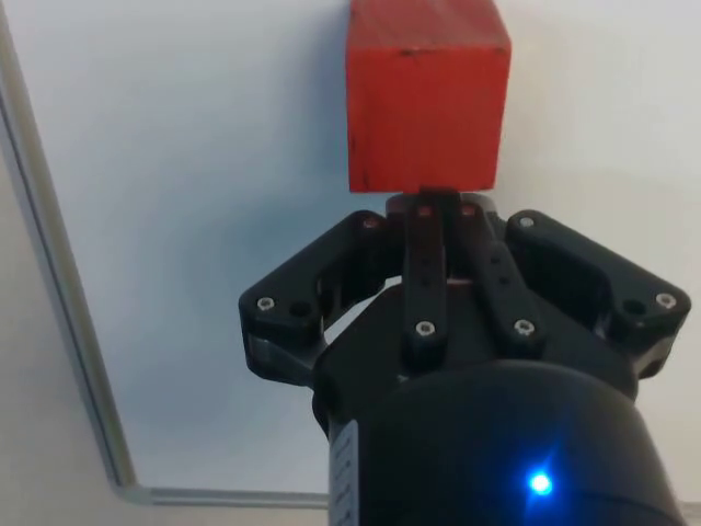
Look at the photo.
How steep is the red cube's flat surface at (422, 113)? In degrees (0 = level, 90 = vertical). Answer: 2 degrees
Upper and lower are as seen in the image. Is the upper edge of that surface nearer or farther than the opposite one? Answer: Nearer
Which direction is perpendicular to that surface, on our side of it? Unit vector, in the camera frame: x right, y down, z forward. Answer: x=0.01, y=0.61, z=-0.79
